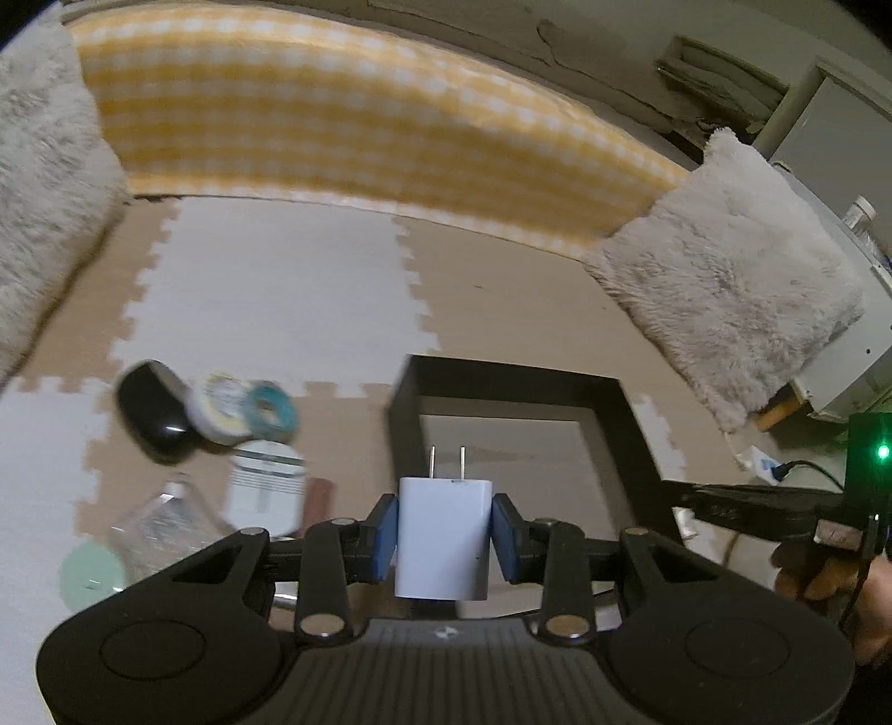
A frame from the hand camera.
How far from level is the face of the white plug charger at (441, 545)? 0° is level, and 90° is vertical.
34°
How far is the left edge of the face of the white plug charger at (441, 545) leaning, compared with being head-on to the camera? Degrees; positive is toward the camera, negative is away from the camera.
-2
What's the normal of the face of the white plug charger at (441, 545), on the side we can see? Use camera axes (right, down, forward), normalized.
x=-0.03, y=-0.28, z=-0.96
